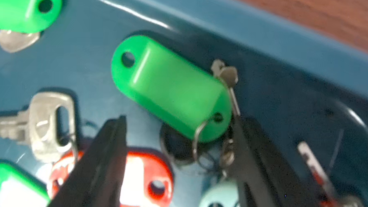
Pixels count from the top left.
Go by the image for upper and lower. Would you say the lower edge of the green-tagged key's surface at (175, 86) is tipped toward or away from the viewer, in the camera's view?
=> away
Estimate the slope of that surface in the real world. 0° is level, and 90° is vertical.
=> 3 degrees
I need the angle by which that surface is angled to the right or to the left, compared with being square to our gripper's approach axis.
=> 7 degrees left
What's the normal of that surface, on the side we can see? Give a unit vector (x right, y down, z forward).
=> [-0.05, 0.26, -0.96]
